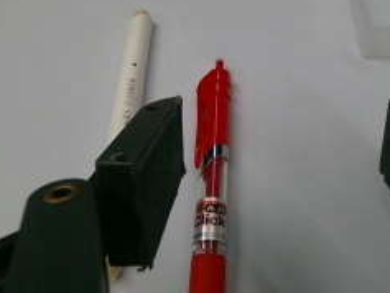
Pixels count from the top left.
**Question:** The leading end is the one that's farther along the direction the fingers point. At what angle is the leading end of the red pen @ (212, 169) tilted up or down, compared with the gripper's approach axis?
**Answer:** 32 deg up

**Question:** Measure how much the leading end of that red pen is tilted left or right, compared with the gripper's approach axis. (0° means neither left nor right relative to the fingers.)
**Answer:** 3 deg left

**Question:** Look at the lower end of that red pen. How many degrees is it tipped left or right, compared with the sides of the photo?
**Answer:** 1 deg left

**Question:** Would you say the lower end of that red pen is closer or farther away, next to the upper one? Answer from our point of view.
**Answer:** Closer

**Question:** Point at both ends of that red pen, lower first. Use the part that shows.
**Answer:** (209, 292) and (215, 59)

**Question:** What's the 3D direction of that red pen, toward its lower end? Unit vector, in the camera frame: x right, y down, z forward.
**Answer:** (-0.05, 0.85, -0.53)

